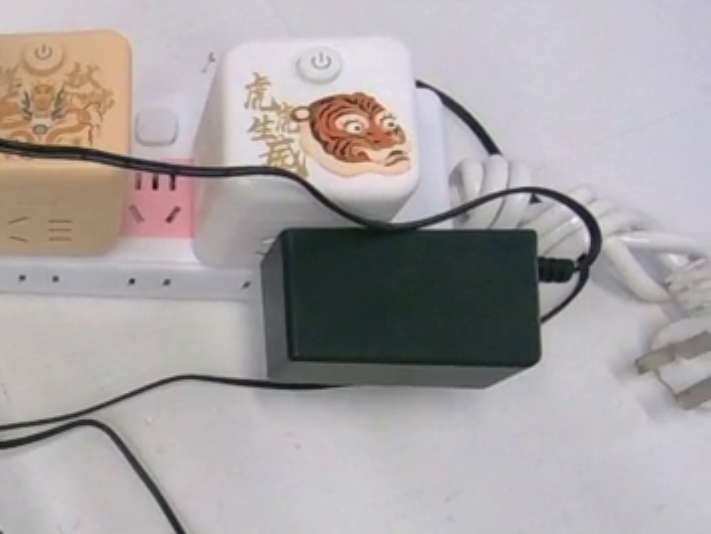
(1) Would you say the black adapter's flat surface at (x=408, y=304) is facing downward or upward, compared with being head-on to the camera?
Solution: up
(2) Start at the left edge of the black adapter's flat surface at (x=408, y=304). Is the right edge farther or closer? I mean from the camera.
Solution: farther
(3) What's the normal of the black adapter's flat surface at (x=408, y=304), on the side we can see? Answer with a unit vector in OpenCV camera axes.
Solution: [0.31, -0.24, -0.92]
